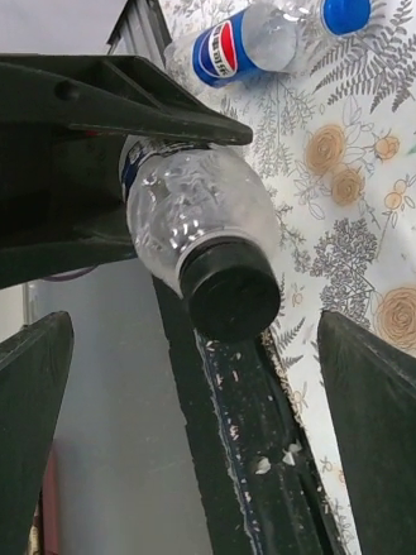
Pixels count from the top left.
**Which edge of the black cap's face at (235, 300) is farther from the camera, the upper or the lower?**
Lower.

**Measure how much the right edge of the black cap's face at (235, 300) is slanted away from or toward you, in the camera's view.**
Away by 8 deg.

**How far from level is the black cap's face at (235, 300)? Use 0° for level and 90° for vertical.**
67 deg.

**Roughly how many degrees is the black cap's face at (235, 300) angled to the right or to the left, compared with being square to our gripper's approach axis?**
Right by 4 deg.

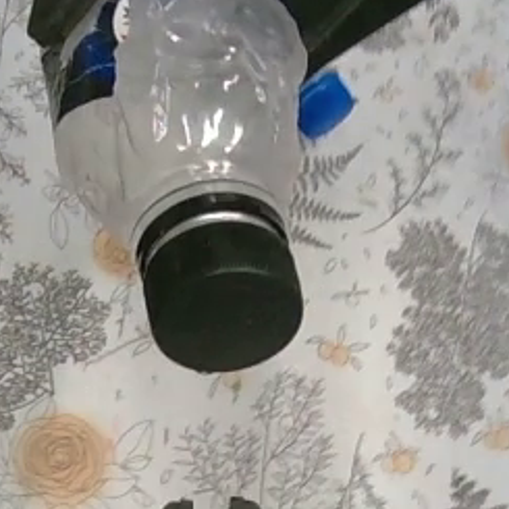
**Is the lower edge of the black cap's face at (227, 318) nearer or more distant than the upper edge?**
More distant.

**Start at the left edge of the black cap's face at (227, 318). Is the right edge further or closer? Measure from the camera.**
Further.

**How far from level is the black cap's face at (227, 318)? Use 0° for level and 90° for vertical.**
66 deg.

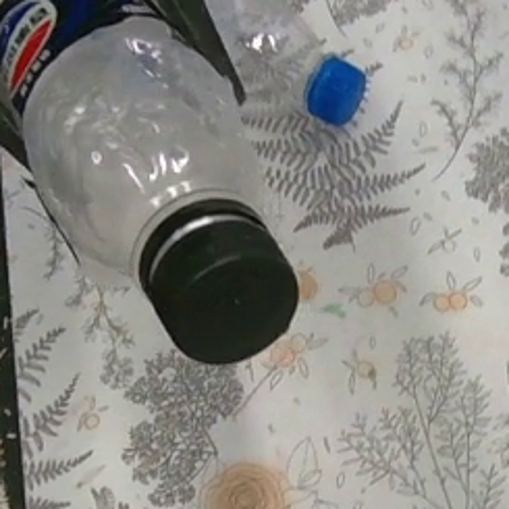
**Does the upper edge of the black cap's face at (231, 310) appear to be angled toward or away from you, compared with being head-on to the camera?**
Toward.

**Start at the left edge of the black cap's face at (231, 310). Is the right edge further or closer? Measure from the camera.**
Further.

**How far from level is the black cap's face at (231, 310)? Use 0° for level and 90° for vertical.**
65 deg.

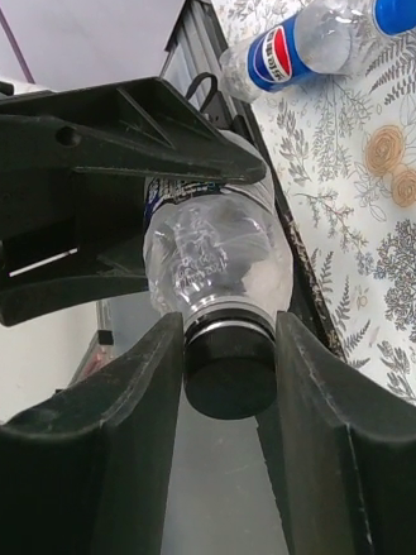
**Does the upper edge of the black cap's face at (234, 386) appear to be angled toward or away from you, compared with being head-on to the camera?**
Toward.

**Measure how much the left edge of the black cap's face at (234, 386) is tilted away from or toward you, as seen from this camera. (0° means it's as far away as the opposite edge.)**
0 deg.

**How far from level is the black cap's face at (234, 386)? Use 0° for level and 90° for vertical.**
69 deg.

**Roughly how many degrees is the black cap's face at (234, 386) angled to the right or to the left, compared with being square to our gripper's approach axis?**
0 deg.

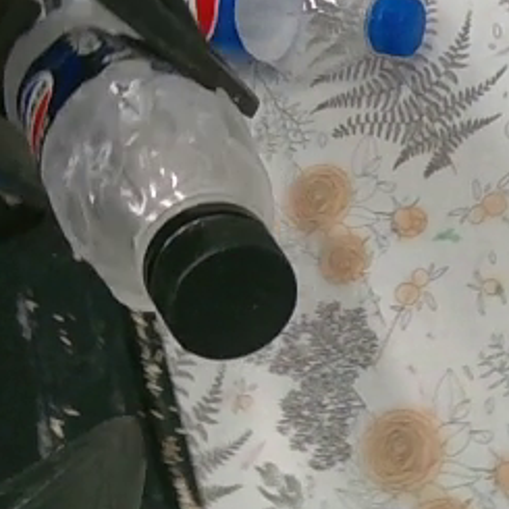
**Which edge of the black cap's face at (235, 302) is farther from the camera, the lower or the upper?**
Lower.

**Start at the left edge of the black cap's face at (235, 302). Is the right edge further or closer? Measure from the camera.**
Further.

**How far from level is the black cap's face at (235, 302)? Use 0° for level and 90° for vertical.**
63 deg.

